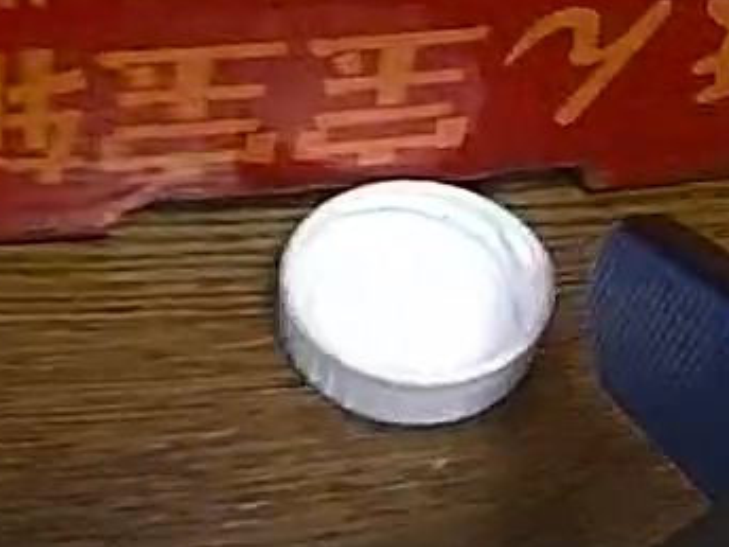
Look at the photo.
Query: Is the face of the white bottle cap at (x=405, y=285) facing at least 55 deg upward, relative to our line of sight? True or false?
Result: false
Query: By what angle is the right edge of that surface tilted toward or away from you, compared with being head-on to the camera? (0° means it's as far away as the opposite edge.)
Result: 8 deg away
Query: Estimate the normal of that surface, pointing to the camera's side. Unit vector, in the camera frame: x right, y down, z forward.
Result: (0.09, -0.61, -0.79)
